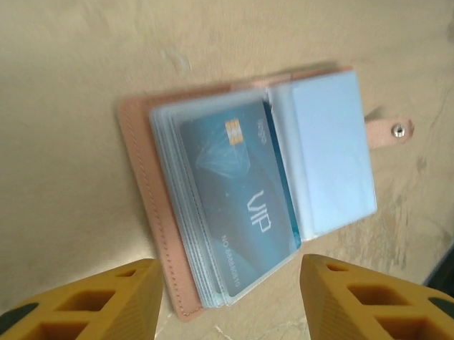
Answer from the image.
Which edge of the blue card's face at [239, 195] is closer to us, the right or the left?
the left edge
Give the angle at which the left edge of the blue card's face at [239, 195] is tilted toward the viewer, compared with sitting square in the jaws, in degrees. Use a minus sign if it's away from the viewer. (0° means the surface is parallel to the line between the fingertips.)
35
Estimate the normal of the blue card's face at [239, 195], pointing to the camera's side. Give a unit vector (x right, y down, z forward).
(0.57, 0.04, -0.82)
